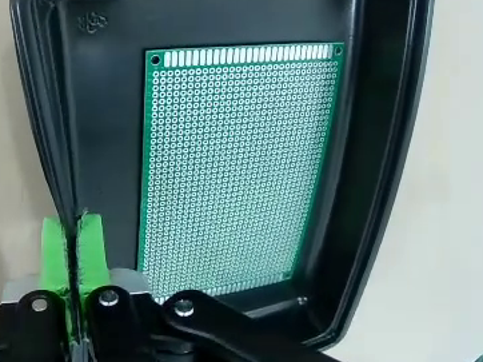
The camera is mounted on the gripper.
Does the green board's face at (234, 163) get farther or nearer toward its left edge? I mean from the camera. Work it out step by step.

Normal (right, down, forward): (0.45, 0.53, -0.72)
Result: nearer

